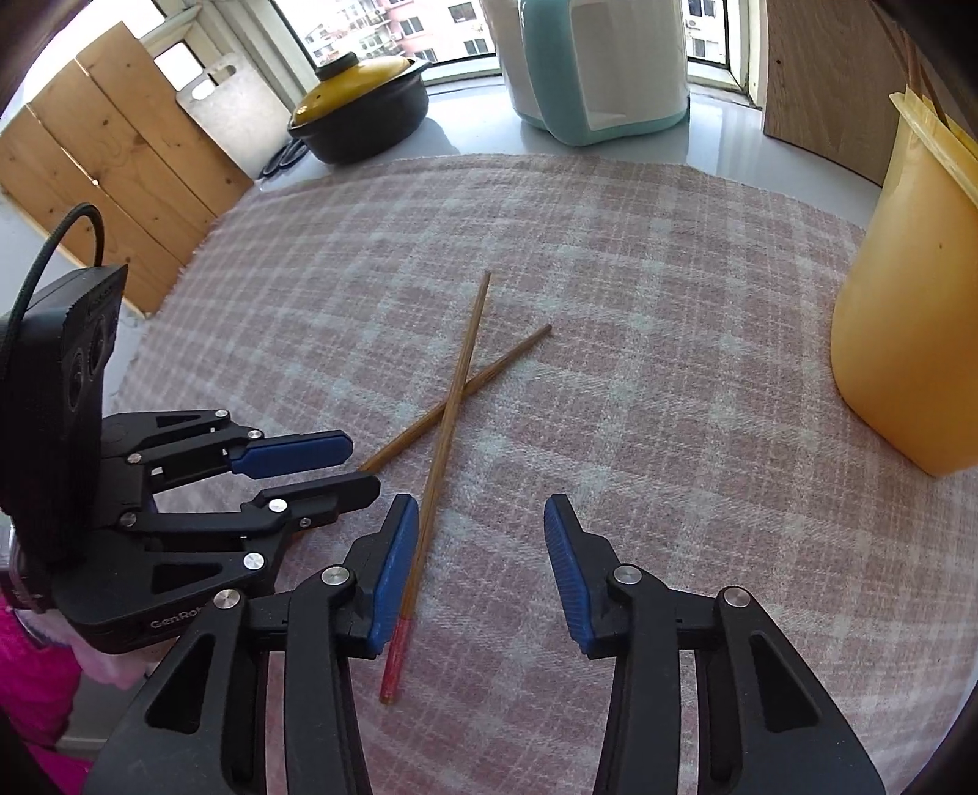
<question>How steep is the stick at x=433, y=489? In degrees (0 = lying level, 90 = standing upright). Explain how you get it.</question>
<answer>Ends: upper x=486, y=271; lower x=388, y=704
Axis, lower to upper (right, down, forward): x=0.19, y=-0.92, z=0.35
Up: x=-0.26, y=-0.40, z=-0.88
Result: 0°</answer>
